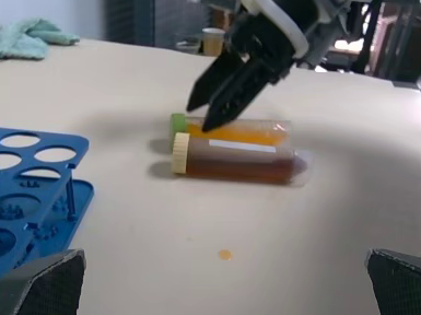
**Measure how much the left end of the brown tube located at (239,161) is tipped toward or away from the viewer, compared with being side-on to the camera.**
5° toward

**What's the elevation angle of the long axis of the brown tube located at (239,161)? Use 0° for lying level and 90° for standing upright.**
1°

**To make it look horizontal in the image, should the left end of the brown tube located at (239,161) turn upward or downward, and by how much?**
turn it 6° down

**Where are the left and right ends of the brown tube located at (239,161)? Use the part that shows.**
(173,154) and (307,169)

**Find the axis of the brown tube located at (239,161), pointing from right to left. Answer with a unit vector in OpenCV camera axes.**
[-0.99, -0.11, -0.02]

